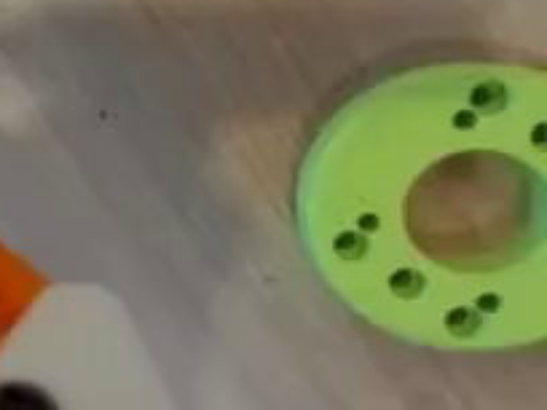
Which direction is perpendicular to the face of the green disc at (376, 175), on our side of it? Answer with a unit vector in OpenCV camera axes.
(0.18, 0.17, -0.97)

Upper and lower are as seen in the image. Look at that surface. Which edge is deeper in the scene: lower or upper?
lower

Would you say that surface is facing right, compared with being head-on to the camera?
yes

